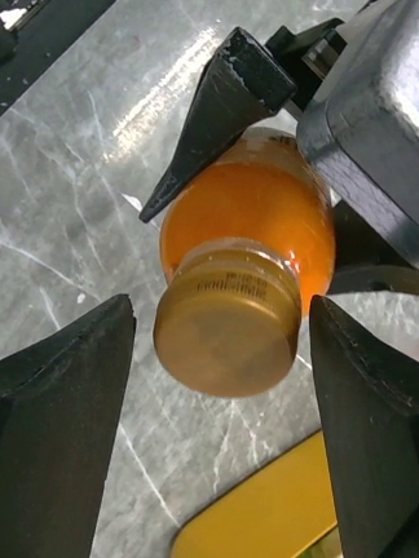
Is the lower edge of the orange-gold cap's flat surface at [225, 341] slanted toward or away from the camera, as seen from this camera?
away from the camera
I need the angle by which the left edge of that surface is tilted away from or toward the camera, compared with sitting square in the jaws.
5 deg away from the camera
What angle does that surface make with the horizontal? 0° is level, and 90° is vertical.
39 deg
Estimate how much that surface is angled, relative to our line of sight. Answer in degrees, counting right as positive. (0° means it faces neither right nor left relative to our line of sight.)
-9
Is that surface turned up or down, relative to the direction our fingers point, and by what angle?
19 deg up
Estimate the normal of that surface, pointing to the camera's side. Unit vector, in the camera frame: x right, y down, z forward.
(-0.14, 0.57, -0.81)
